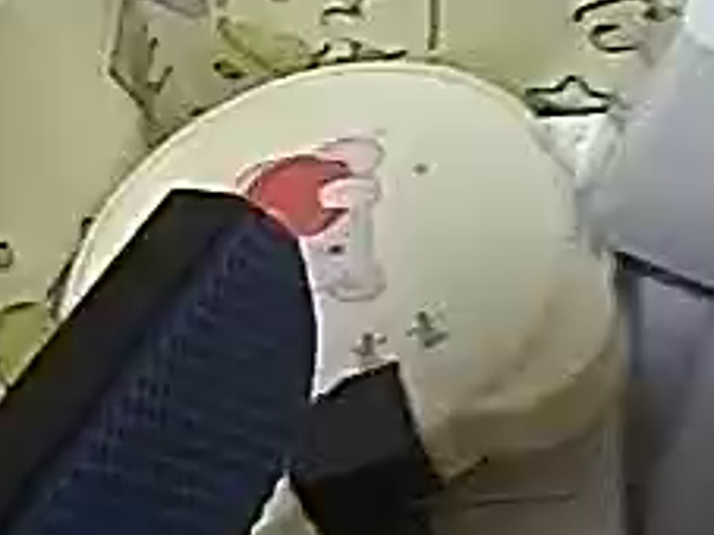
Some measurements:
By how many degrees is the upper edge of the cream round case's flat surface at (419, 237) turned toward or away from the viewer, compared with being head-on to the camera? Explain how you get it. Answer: Normal (right, down, forward): x=-0.31, y=-0.63, z=-0.71
Result: Away from the viewer by 42°.
